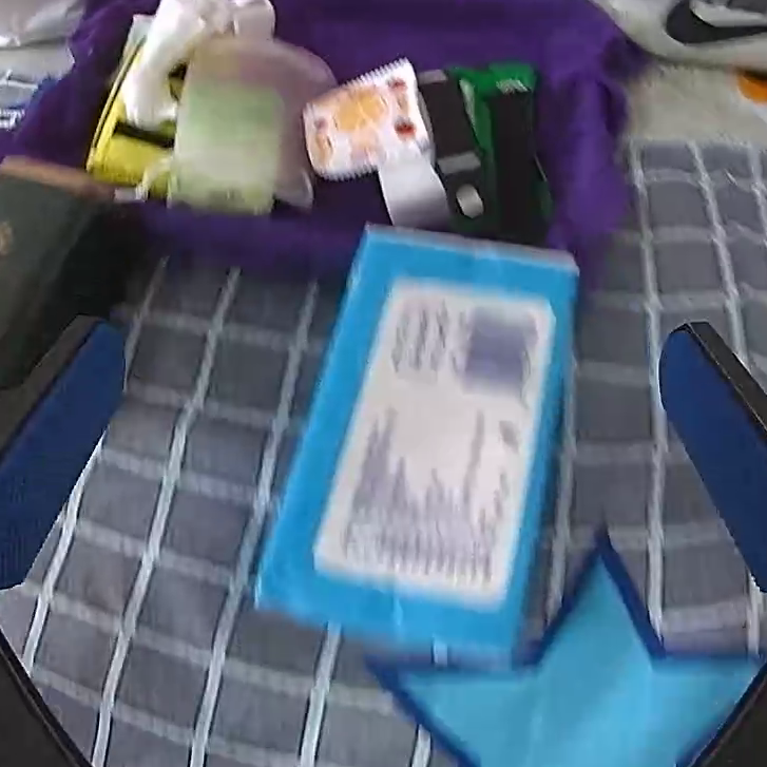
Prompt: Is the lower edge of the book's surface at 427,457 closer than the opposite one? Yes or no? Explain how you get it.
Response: Normal (right, down, forward): (-0.08, -0.34, -0.94)
Result: Yes

